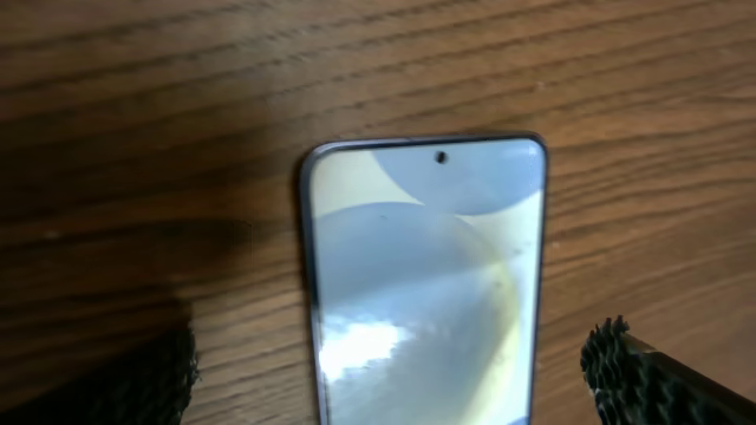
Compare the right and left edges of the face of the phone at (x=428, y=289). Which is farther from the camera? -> Right
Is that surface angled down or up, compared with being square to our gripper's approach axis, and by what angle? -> Up by 13°
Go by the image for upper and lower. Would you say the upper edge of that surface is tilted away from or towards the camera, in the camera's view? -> Towards
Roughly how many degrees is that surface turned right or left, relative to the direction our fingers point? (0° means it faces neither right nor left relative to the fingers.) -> Right by 20°
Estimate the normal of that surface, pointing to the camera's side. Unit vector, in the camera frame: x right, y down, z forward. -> x=0.33, y=0.21, z=-0.92
